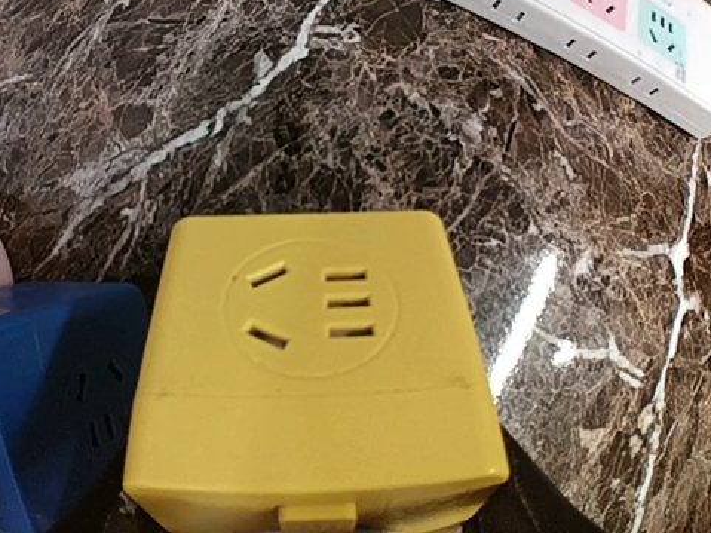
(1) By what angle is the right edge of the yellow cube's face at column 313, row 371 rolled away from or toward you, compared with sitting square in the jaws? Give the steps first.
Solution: Normal (right, down, forward): [0.06, -0.67, -0.74]
Line between the fingertips: [1.00, -0.02, 0.05]
Result: away from me by 2°
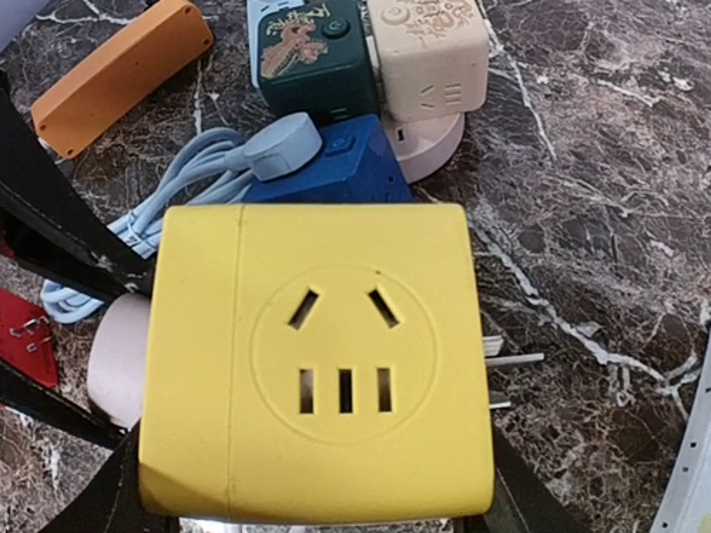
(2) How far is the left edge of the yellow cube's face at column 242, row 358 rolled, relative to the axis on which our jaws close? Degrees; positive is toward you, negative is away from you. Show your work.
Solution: Normal (right, down, forward): [0.06, -0.34, -0.94]
Line between the fingertips: [1.00, -0.01, 0.05]
Result: 1
